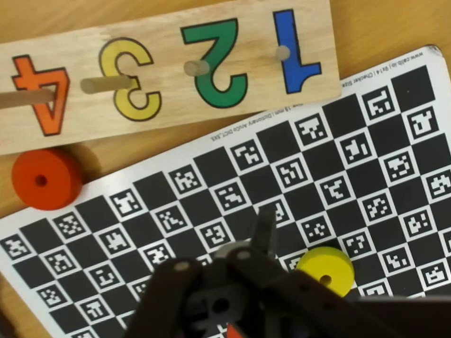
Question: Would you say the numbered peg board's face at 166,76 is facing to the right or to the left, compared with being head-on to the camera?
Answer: left

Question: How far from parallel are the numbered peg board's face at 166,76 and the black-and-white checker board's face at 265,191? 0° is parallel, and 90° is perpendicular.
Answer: 1 degree

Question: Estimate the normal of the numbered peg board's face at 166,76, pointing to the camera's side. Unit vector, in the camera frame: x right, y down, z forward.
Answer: (-0.20, 0.32, -0.93)

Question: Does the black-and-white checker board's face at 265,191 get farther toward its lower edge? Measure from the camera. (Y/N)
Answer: Y

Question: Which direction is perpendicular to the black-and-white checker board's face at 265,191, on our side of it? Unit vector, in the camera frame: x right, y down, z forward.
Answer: (-0.20, 0.30, -0.93)

